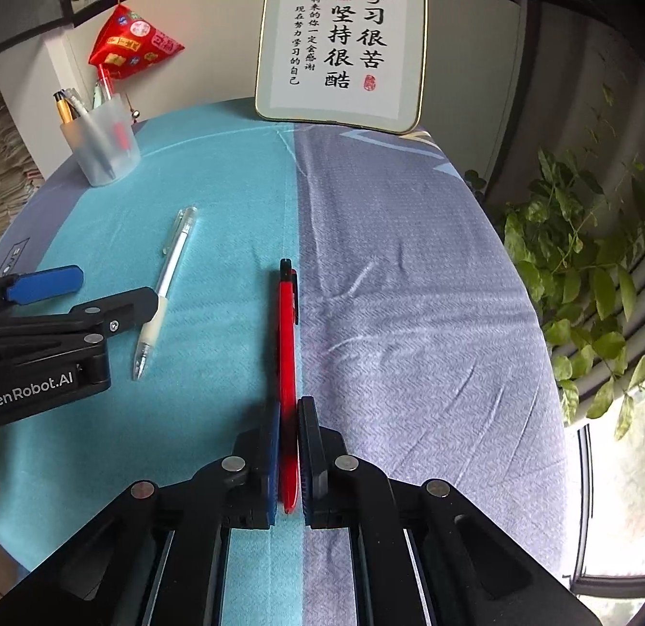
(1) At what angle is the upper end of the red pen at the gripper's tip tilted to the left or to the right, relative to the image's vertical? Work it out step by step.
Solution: Ends: upper (286, 258); lower (289, 513)
Result: 1 deg left
